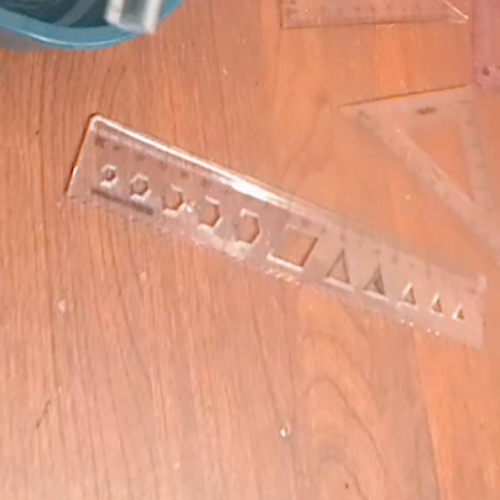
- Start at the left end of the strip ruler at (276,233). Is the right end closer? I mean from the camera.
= No
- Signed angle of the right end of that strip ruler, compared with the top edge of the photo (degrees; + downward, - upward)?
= 23
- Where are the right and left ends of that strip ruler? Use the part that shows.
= (487,322) and (77,150)
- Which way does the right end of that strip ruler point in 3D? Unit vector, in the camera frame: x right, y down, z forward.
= [0.83, 0.30, 0.46]
